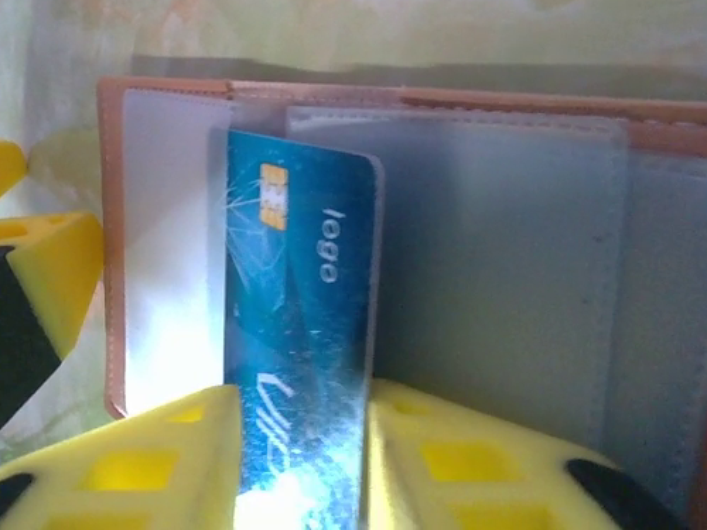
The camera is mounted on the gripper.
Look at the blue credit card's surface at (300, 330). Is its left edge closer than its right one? no
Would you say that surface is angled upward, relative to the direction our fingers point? yes
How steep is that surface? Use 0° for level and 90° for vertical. 5°
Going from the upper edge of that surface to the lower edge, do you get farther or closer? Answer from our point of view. farther
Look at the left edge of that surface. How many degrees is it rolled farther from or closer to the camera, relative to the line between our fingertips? farther by 42°
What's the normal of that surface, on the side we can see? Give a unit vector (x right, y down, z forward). [-0.58, 0.19, -0.79]
